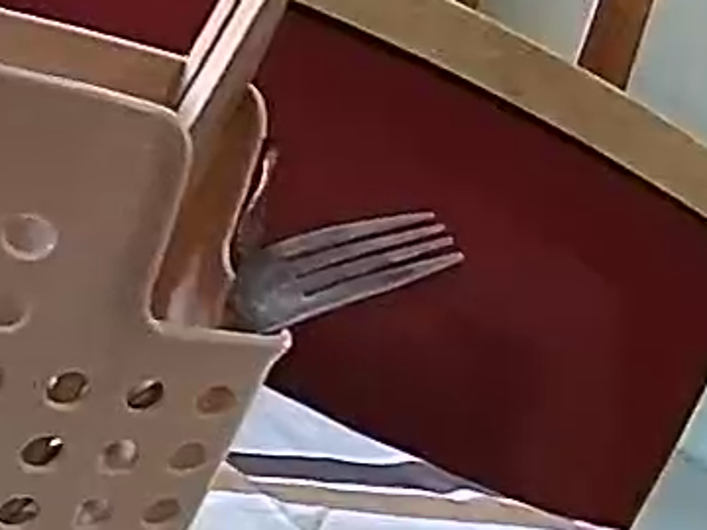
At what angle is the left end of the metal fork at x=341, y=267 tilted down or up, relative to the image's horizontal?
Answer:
down by 18 degrees
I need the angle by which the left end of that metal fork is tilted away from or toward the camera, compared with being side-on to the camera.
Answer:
away by 1 degree
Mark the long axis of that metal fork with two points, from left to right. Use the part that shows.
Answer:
x=227, y=304 and x=455, y=231
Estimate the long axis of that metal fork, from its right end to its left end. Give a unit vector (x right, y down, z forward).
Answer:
(-0.95, 0.31, 0.01)
